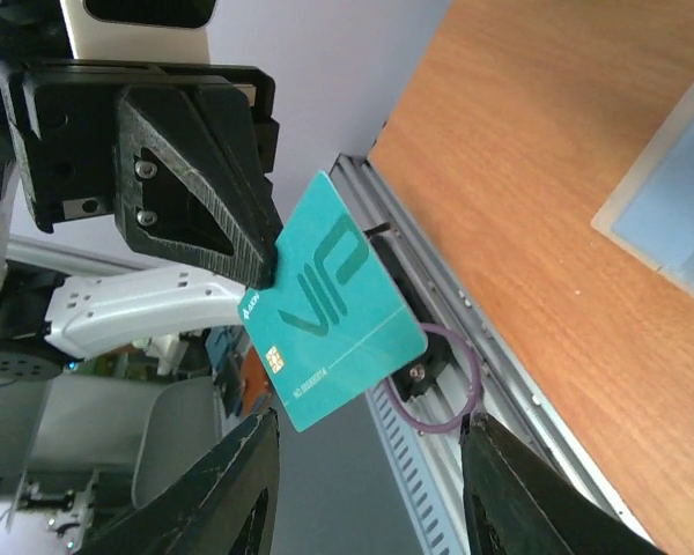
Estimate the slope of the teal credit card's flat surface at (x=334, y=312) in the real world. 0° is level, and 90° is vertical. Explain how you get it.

Normal (right, down, forward): [-0.75, 0.24, -0.62]
Up: [-0.86, -0.23, -0.46]
Result: 29°.

